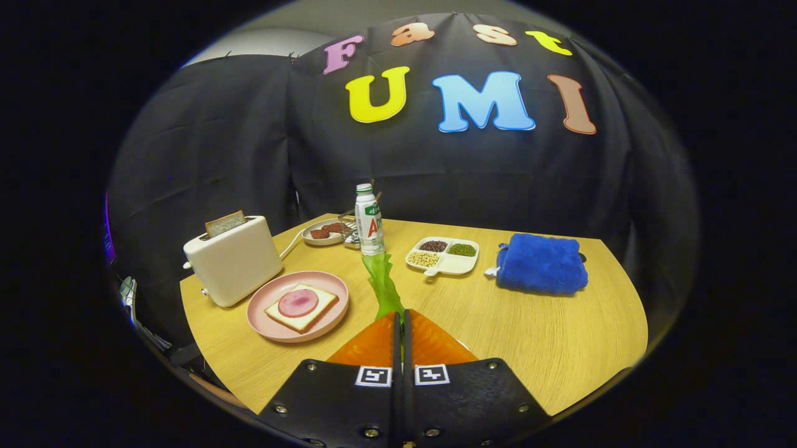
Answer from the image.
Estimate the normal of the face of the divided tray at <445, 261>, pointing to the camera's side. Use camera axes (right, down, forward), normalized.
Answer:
x=-0.06, y=-0.93, z=-0.35
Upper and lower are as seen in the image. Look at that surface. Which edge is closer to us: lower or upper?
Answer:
Lower.
